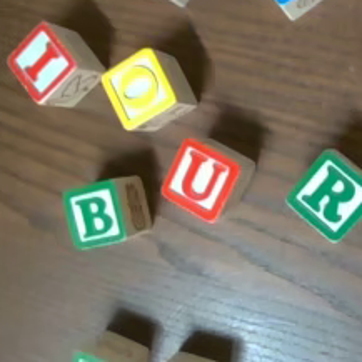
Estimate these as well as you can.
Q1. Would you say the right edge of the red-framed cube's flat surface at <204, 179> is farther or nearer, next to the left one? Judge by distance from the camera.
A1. Nearer

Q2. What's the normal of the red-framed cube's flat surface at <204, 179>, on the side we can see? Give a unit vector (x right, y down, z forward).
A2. x=-0.37, y=0.06, z=-0.93

